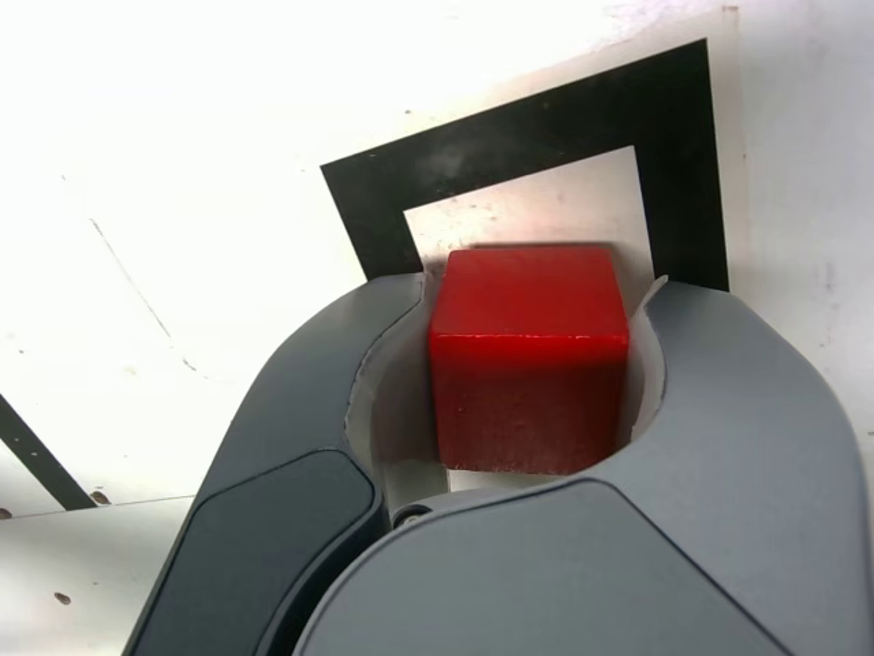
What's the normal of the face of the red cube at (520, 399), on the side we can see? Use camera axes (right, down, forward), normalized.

[-0.16, 0.51, -0.84]

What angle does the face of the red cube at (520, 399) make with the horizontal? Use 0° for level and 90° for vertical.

1°

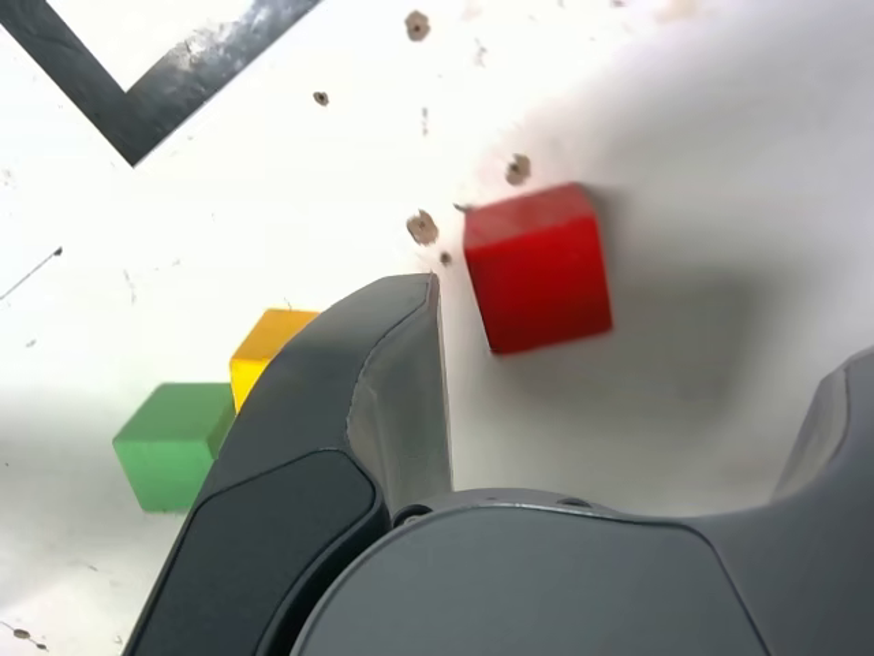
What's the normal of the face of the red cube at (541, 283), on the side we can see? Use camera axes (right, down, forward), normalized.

[-0.06, 0.47, -0.88]

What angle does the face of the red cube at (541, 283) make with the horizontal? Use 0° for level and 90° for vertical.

1°

